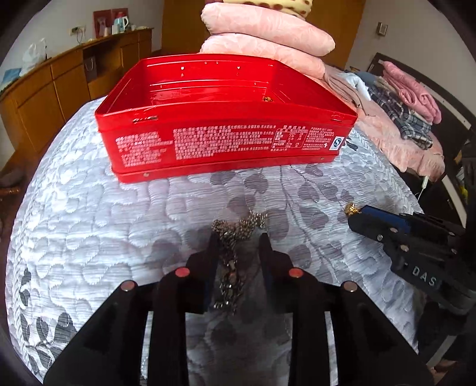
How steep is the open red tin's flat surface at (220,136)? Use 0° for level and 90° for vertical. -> 89 degrees
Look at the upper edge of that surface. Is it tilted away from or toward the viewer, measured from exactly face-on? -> Toward
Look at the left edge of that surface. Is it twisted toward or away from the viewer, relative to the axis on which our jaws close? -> Toward
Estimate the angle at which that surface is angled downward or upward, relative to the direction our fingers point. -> 39 degrees down
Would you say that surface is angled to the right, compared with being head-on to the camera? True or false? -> True
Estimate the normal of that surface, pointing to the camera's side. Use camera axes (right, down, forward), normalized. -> x=0.27, y=0.78, z=-0.57
